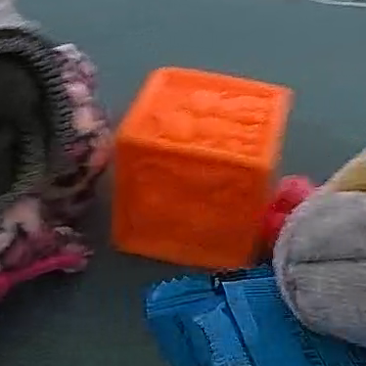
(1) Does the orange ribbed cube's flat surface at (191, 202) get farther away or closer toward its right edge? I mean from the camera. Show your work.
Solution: Normal (right, down, forward): (-0.22, 0.56, -0.80)
Result: closer
